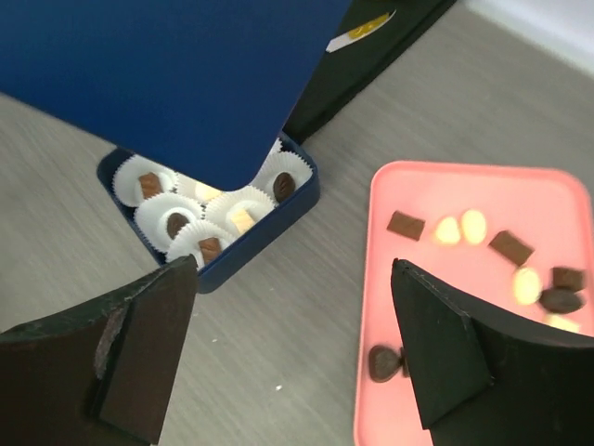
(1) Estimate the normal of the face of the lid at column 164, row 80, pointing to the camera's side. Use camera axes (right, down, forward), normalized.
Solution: (0.63, 0.47, -0.62)
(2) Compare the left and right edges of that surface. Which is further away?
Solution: The right edge
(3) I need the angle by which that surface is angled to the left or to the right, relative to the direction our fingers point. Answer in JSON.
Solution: {"direction": "right", "degrees": 40}
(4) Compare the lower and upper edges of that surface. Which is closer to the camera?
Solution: The upper edge
